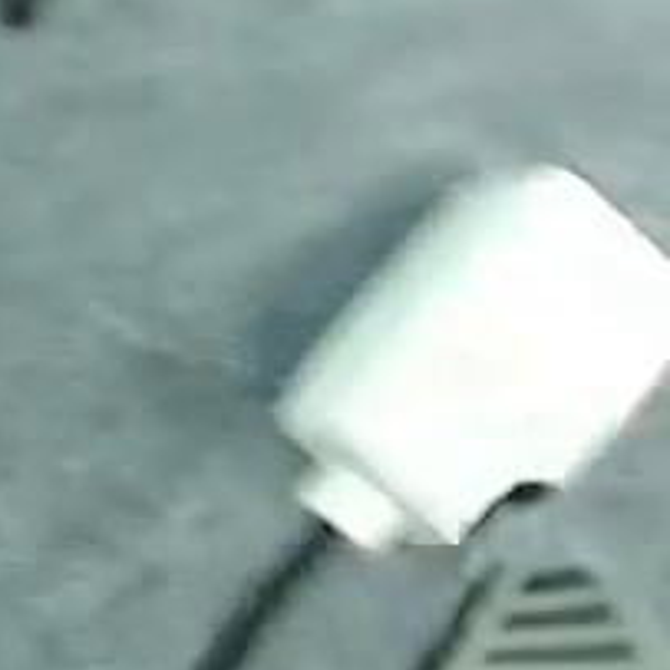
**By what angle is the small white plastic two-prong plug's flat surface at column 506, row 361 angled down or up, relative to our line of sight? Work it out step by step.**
Normal (right, down, forward): (0.39, -0.03, -0.92)
Result: 1° up.

